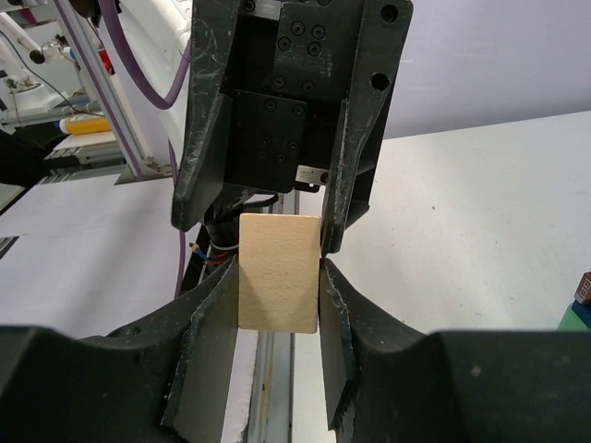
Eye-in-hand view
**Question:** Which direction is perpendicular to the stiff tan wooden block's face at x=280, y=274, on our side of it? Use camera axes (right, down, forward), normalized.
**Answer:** [-0.03, 0.07, -1.00]

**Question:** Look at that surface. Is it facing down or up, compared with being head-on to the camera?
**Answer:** Down

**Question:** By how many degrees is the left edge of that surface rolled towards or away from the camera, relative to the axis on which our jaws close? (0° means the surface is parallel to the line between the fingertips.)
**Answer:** Away by 2 degrees

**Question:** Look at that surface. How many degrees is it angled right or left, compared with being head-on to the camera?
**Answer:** Left by 4 degrees

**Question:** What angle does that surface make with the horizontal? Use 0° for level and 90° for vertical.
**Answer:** 57 degrees

